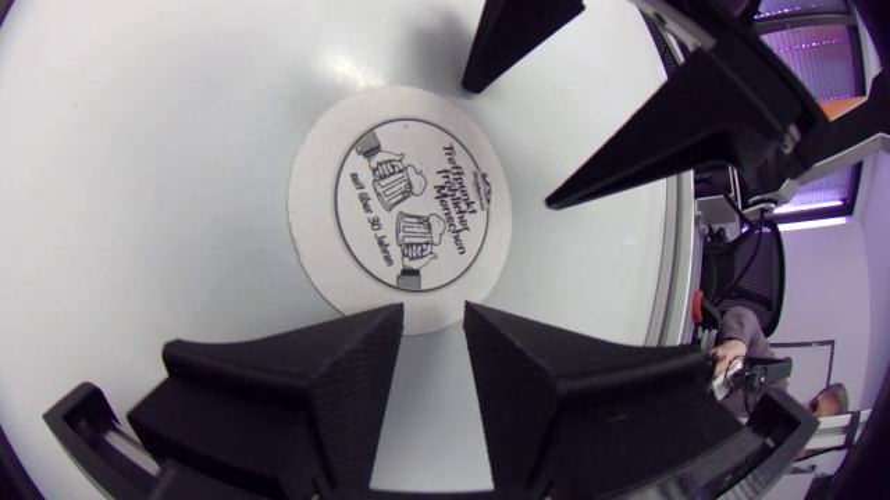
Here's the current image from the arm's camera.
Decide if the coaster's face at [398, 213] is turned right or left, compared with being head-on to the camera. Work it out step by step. Normal (right, down, forward): (0.56, -0.03, -0.83)
Result: Right.
